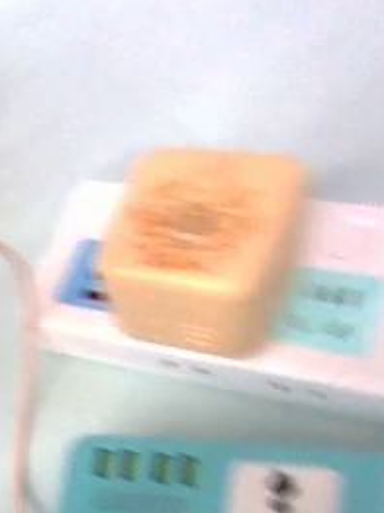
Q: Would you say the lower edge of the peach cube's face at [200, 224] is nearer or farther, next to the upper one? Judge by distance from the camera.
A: nearer
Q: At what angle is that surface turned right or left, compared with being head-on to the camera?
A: left by 7 deg
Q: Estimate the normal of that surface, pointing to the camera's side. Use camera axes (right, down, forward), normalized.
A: x=-0.11, y=-0.51, z=-0.85
